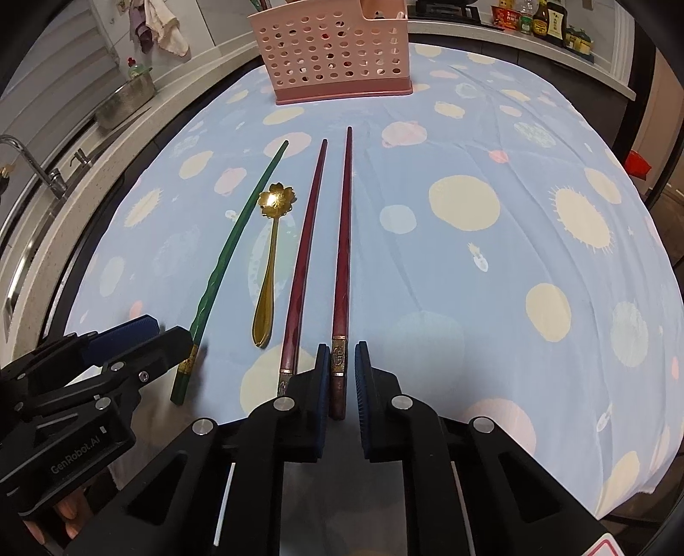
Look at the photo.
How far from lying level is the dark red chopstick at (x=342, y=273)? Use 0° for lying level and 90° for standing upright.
1 degree
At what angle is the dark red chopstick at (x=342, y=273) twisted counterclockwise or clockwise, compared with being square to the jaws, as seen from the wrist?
clockwise by 3 degrees
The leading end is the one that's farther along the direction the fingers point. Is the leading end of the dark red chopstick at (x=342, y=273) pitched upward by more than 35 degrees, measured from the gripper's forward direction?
yep
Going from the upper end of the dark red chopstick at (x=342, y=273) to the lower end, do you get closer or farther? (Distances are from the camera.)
closer
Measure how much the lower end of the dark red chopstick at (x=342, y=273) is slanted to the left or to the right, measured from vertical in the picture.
to the left by 3 degrees
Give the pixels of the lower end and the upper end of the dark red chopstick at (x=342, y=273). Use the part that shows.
(x=336, y=419) and (x=349, y=127)
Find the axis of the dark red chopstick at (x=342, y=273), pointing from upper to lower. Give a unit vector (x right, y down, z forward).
(-0.04, 0.86, -0.50)
